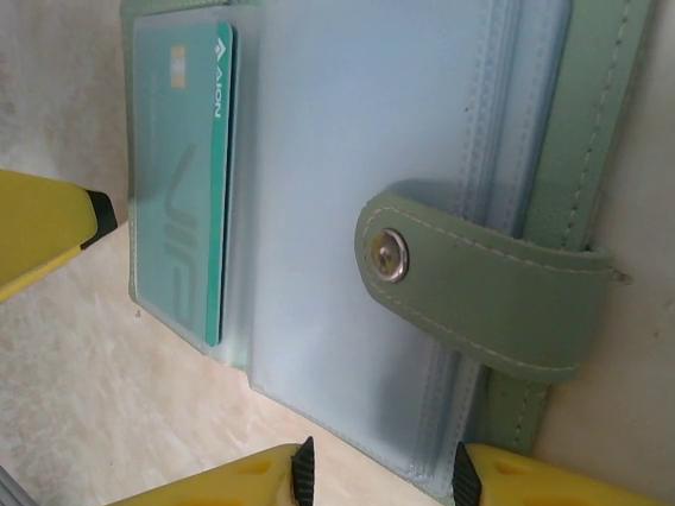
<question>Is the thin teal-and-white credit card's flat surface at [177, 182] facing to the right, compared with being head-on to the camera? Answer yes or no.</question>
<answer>No</answer>
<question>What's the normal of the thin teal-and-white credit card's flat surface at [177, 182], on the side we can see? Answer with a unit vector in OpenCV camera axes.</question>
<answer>(-0.72, 0.07, -0.69)</answer>
